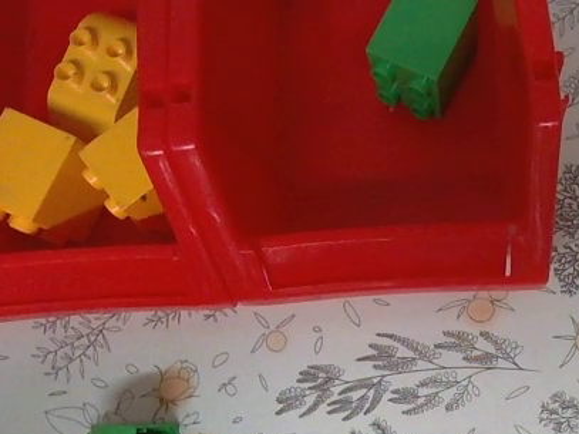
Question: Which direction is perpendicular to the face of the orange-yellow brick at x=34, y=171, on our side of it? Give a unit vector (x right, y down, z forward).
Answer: (-0.29, -0.31, -0.91)

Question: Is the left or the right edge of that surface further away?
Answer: Left.

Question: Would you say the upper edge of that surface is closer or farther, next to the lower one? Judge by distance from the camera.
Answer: Farther.

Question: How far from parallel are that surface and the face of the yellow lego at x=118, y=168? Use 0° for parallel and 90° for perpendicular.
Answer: 4°.

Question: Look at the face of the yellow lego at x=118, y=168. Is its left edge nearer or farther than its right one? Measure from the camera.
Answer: Farther.

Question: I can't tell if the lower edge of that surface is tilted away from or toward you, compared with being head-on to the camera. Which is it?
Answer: Toward.

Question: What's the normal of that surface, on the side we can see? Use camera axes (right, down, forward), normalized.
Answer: (-0.35, -0.27, -0.90)

